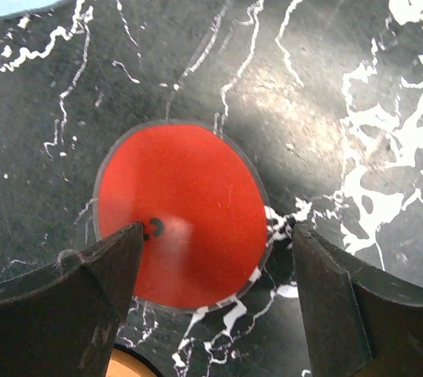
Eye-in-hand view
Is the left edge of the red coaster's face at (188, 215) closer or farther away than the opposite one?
Farther away

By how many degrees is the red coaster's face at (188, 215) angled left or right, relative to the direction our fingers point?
3 degrees left

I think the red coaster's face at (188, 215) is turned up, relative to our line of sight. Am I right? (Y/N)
N

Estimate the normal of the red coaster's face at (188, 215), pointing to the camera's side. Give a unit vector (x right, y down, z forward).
[-0.09, 0.17, -0.98]

